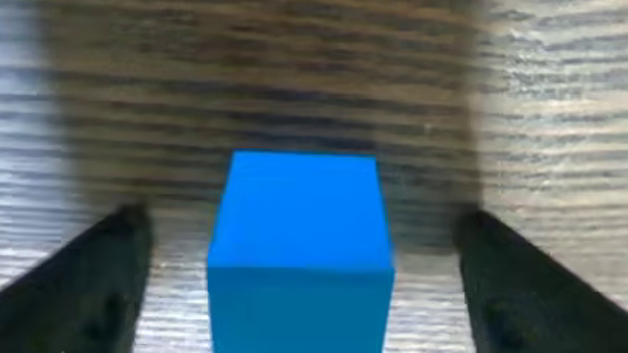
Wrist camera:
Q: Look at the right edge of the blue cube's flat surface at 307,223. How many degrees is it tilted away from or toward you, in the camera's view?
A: Away by 5 deg
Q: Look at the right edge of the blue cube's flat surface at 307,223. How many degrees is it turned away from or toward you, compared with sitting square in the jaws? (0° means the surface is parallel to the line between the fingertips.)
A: Away by 2 deg
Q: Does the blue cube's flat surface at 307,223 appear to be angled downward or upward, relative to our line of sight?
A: Up
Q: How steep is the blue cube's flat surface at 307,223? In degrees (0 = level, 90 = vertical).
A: 87 deg
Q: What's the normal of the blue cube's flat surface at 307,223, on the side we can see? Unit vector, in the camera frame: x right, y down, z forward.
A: [0.06, -0.78, -0.62]
